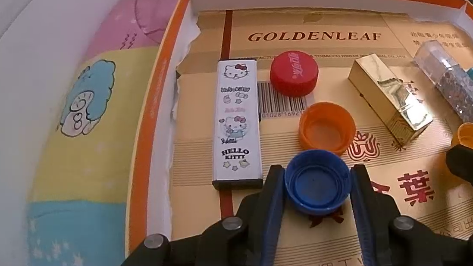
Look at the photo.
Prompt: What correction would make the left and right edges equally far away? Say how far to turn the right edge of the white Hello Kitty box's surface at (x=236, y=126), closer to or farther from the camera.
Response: turn it 4° farther from the camera

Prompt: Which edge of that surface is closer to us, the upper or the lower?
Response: lower

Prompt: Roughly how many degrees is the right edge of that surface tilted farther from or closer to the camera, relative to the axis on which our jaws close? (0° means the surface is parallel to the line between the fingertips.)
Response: 11° farther

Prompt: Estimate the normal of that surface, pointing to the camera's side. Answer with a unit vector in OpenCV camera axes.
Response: (-0.05, -0.48, -0.88)

